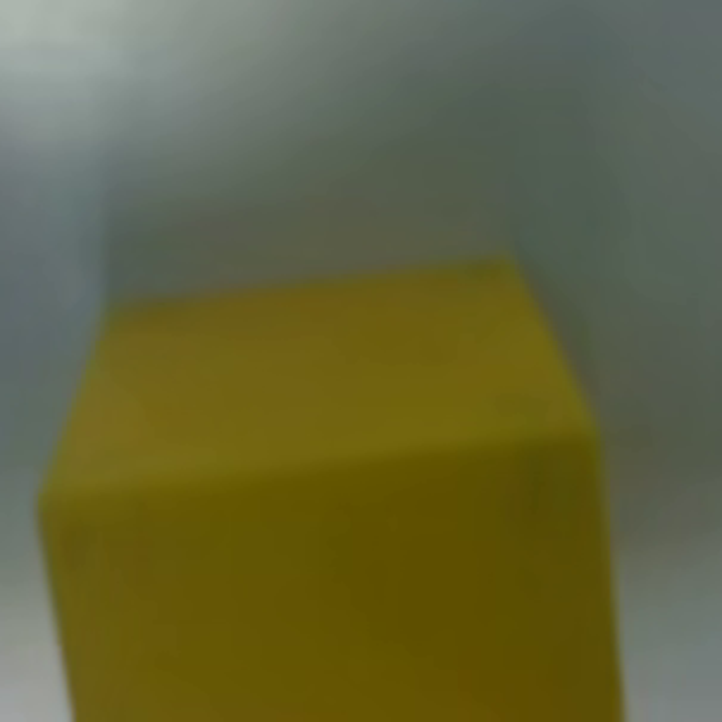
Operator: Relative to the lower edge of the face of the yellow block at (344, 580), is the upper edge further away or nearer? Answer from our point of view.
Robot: nearer
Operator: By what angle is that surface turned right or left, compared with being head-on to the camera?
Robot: right by 2 degrees
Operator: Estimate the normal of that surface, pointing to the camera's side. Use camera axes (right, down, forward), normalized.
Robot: (0.04, 0.32, -0.95)
